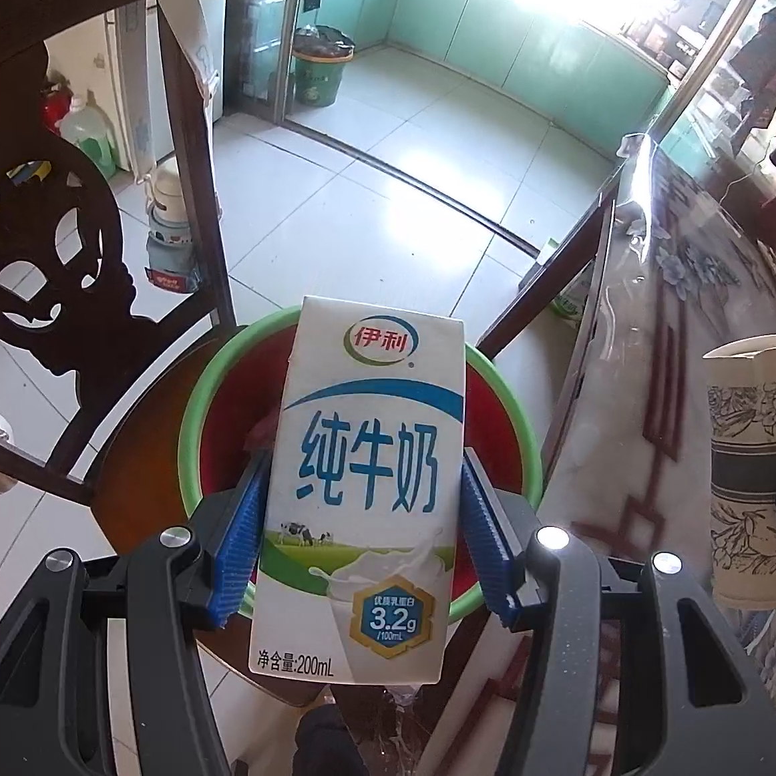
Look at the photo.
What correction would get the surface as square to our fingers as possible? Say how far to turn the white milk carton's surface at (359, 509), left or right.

turn it 8 degrees left

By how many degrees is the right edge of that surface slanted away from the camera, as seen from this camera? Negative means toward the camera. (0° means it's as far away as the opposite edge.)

6

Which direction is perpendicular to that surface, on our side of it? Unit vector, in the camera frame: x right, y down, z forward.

x=0.17, y=-0.31, z=-0.94

